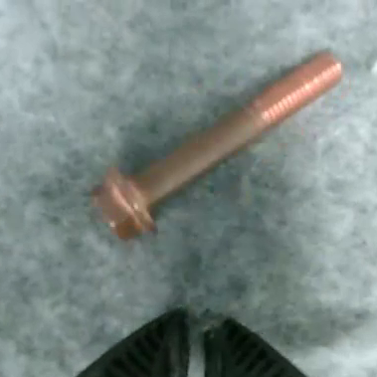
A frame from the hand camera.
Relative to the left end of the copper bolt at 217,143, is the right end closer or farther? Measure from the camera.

farther

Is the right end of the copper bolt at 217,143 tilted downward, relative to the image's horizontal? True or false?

false

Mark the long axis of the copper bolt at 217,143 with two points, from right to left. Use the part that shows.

339,61 and 104,219

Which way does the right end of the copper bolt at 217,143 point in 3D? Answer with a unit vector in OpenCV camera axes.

(0.82, -0.56, 0.11)

